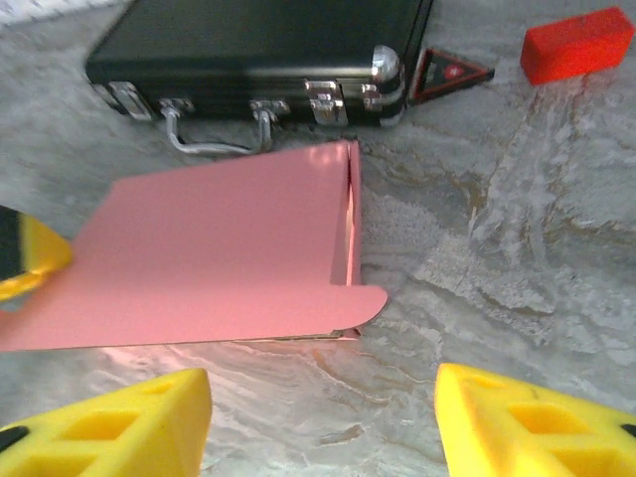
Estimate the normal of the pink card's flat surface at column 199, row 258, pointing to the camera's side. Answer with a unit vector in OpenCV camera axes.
[-0.24, -0.70, -0.68]
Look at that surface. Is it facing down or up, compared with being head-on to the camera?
Up.
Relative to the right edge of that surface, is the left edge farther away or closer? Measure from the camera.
Farther away.
